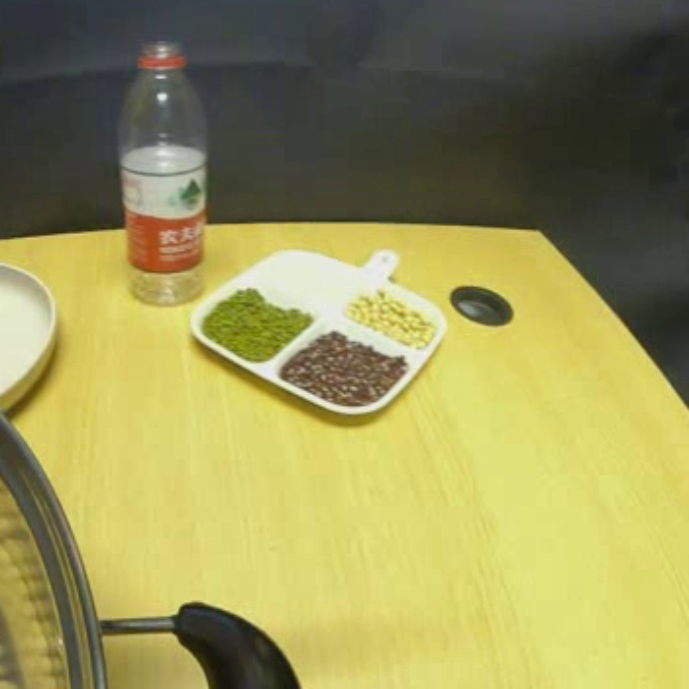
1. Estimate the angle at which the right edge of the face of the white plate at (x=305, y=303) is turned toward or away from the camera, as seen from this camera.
away by 5 degrees
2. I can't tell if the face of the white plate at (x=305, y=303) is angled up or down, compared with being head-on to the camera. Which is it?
up
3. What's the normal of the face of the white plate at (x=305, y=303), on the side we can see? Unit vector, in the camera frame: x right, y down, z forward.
(0.11, -0.74, -0.67)
